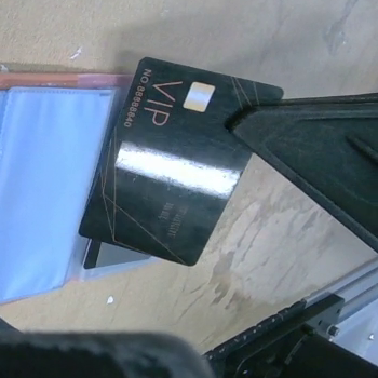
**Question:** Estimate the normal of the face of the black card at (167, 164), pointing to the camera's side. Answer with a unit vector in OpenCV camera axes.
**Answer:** (0.28, 0.32, -0.91)

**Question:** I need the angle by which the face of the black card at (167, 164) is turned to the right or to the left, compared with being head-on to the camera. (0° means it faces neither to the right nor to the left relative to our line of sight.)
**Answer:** 15° right

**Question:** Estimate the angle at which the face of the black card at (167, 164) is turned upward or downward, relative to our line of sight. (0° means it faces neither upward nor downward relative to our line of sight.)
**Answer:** 16° down

